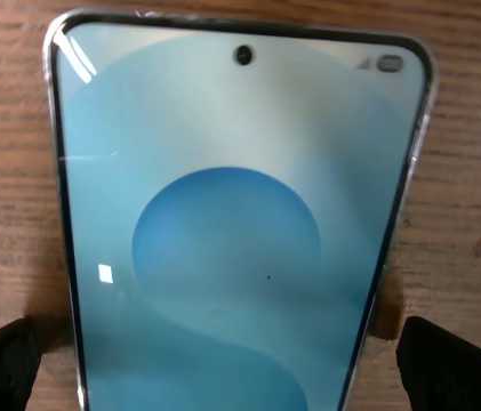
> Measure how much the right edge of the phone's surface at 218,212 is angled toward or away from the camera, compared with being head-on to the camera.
away by 2 degrees
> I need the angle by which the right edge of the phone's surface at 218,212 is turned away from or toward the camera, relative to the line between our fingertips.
away by 2 degrees
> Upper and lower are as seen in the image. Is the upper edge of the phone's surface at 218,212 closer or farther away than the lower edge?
closer
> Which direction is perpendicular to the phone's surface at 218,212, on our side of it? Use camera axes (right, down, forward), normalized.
x=0.09, y=0.35, z=-0.93
